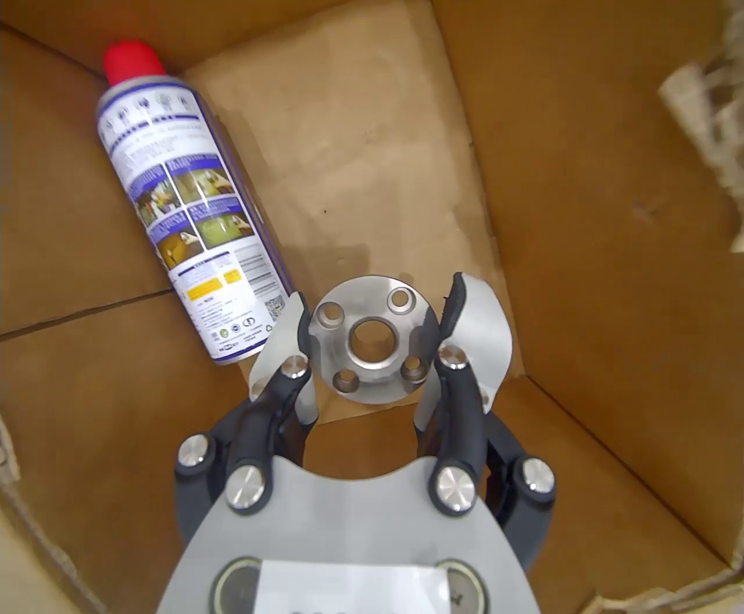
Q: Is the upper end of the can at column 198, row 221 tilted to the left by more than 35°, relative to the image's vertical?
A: No
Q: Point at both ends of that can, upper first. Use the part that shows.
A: column 125, row 41 and column 259, row 353
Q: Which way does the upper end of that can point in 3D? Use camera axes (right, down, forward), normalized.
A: x=-0.35, y=-0.91, z=-0.22
